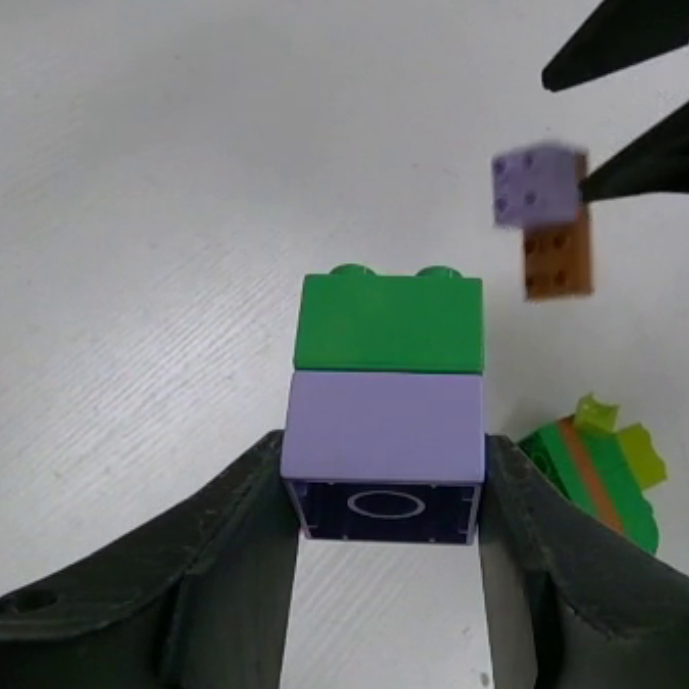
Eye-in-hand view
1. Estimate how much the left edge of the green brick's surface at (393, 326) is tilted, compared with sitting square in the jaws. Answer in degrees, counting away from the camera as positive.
-1
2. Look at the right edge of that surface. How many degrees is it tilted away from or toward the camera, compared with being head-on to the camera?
1 deg toward the camera.
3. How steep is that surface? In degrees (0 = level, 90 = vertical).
21 deg.
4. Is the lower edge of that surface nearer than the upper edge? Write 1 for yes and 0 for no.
1
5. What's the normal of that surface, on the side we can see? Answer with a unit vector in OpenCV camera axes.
[-0.07, -0.53, -0.84]
